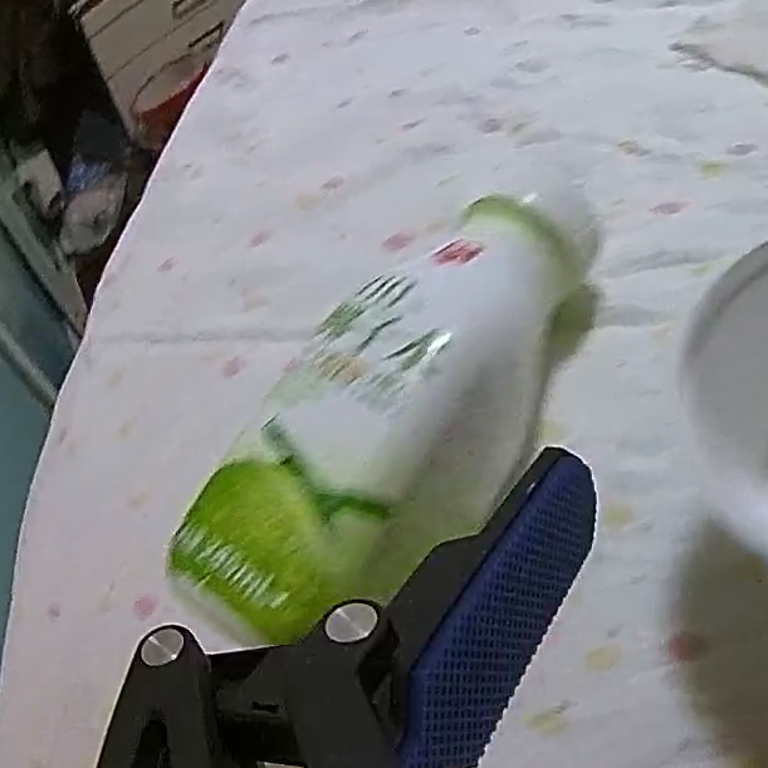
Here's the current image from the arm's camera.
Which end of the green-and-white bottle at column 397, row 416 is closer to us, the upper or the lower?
The lower end
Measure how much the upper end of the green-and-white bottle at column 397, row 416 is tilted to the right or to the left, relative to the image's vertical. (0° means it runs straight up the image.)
36° to the right
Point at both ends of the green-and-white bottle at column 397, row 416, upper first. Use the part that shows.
column 574, row 195 and column 248, row 649
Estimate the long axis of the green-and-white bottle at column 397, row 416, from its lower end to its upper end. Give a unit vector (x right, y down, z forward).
(0.58, -0.68, 0.45)
